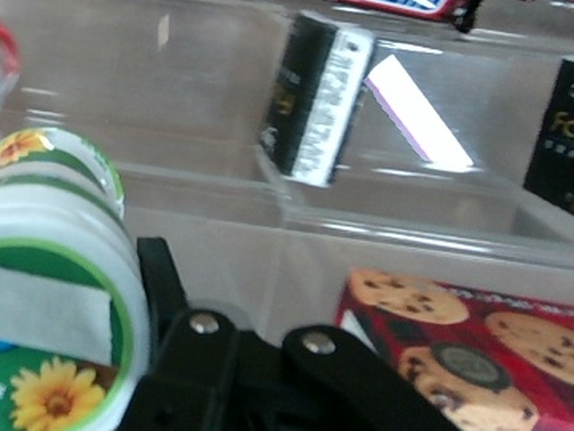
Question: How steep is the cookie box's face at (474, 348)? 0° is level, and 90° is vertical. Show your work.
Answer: Normal (right, down, forward): [0.21, -0.91, -0.37]
Up: [0.26, 0.37, -0.89]
Result: 87 degrees

